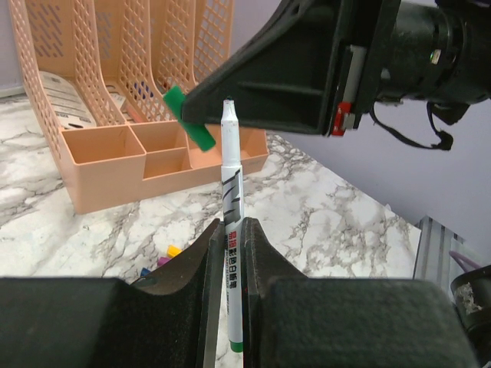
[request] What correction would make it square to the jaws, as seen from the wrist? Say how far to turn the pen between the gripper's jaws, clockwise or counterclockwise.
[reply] 0°
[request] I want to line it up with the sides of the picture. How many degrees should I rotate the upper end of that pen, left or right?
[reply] Turn it 1° right
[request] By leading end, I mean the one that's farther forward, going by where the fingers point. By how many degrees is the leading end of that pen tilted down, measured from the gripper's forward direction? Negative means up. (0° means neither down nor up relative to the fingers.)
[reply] -51
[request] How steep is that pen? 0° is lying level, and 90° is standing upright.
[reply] 53°
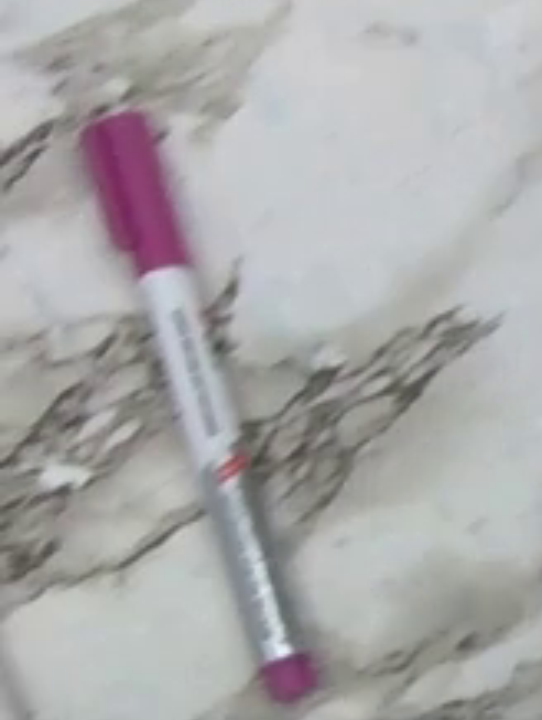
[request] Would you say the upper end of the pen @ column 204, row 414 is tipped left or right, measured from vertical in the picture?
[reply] Left
